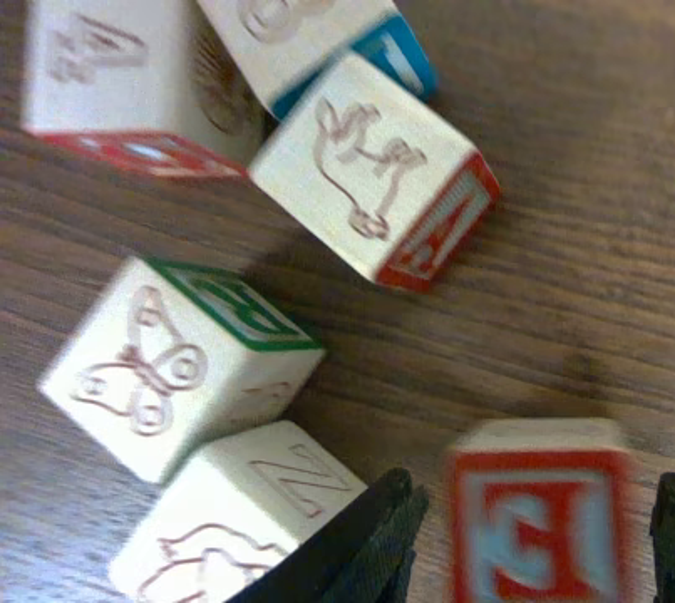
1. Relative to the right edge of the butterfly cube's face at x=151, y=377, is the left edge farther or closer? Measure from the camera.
Farther
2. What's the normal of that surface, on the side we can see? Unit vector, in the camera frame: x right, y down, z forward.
[-0.41, -0.05, -0.91]
